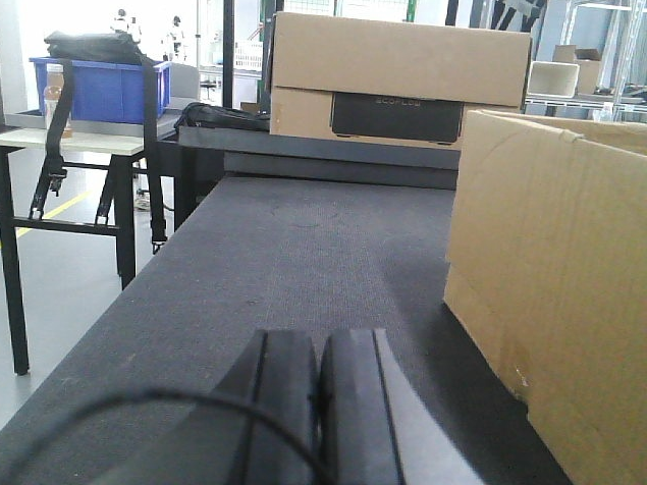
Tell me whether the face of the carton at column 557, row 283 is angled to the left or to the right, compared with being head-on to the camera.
left
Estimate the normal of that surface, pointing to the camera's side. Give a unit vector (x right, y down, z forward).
[-1.00, -0.01, -0.08]
